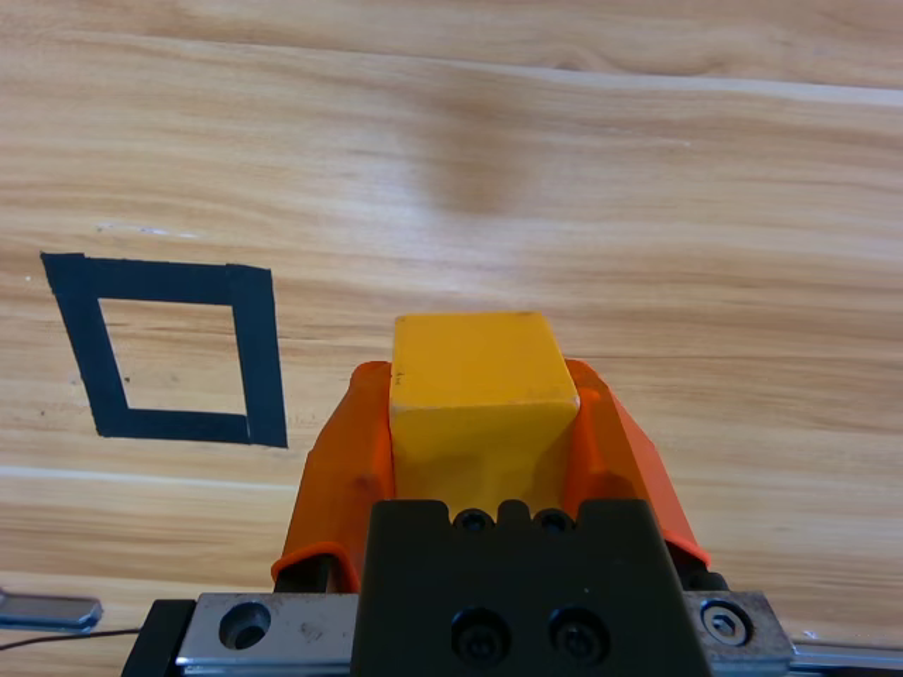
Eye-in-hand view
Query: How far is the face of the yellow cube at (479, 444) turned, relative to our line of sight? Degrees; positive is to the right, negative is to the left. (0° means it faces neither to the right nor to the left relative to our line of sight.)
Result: 5
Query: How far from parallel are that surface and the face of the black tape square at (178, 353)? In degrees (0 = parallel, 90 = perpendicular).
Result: 3°
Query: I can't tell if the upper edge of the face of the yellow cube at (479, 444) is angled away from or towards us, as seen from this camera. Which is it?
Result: towards
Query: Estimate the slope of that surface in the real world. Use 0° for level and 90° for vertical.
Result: 3°
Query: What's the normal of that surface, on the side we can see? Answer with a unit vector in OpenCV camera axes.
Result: (0.03, 0.50, -0.86)
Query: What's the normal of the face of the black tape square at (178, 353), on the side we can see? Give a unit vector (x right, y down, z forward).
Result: (-0.02, 0.49, -0.87)
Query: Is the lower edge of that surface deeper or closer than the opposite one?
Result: deeper
